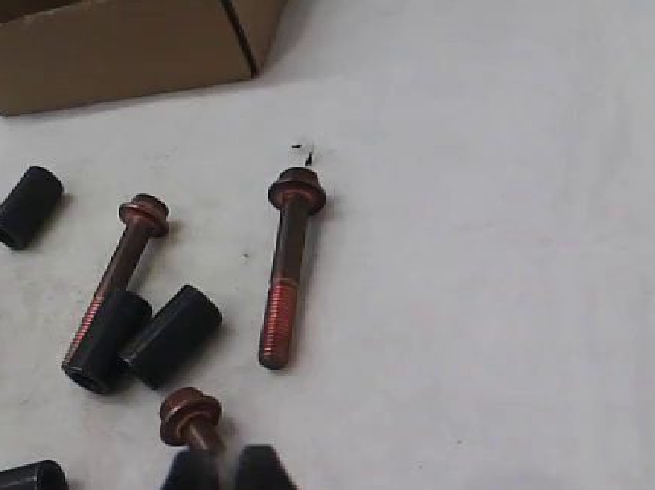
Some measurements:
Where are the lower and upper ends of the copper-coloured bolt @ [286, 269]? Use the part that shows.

[271, 369] and [301, 167]

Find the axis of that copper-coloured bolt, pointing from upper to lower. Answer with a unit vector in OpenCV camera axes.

x=-0.08, y=0.78, z=-0.62

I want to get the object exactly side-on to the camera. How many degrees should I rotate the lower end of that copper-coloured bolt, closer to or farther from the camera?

Turn it 37 deg farther from the camera

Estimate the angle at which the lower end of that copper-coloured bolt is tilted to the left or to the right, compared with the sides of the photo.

8 deg left

